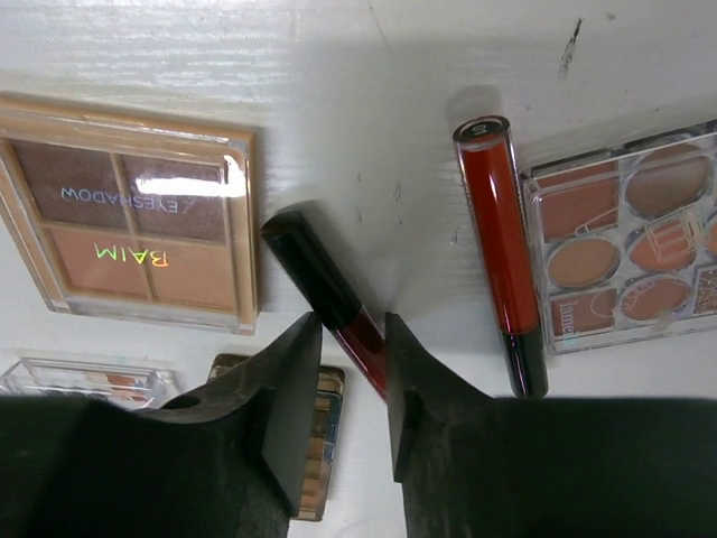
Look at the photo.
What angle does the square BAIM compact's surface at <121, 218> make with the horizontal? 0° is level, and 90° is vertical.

1 degree

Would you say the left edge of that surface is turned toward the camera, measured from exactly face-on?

no

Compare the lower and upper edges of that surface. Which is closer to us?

upper

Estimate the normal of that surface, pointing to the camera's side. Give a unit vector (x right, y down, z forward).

(-0.07, 0.65, -0.75)

